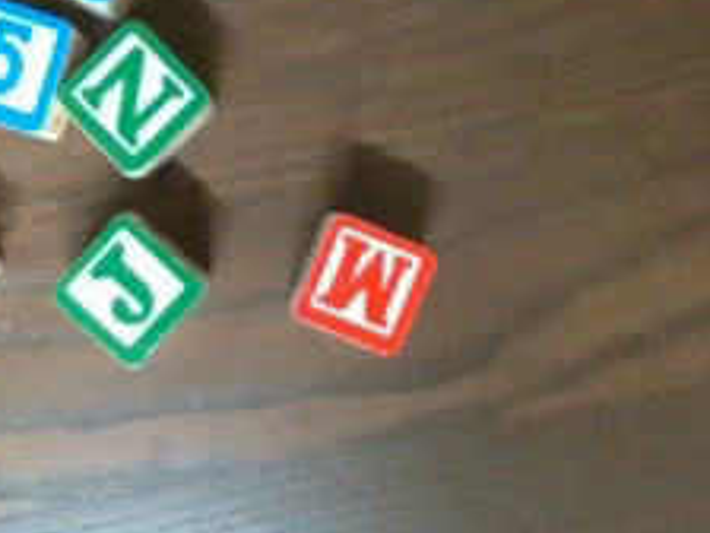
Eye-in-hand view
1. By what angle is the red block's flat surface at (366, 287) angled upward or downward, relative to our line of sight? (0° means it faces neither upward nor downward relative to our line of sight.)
downward by 4°
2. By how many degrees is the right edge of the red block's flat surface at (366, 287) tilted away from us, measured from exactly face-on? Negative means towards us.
6
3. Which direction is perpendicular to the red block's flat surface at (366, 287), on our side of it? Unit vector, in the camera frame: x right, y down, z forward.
x=0.10, y=0.06, z=-0.99
